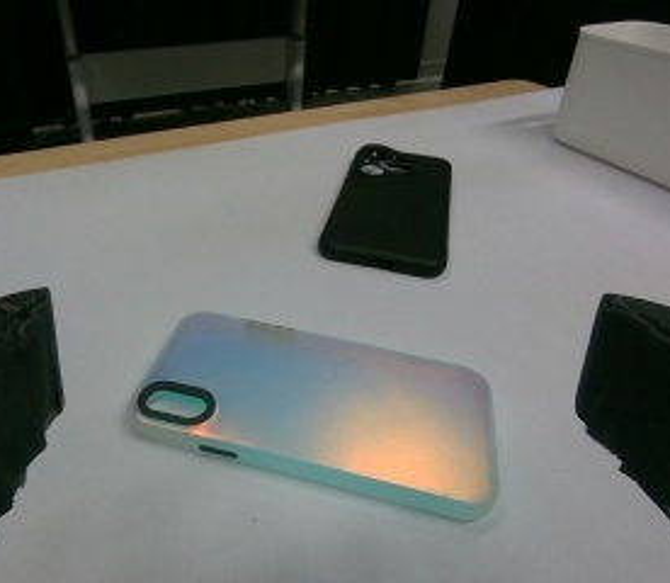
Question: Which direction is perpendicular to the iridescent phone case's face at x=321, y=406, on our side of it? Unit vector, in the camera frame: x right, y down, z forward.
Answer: (0.13, -0.80, -0.59)

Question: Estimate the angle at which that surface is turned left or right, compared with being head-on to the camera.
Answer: Right by 9°.

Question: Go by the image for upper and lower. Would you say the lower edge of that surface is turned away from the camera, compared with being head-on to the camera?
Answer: No.

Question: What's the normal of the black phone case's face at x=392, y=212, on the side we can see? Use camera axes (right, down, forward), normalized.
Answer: (0.12, -0.79, -0.61)

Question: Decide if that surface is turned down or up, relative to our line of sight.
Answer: Up.

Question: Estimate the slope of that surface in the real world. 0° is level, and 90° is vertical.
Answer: 1°.

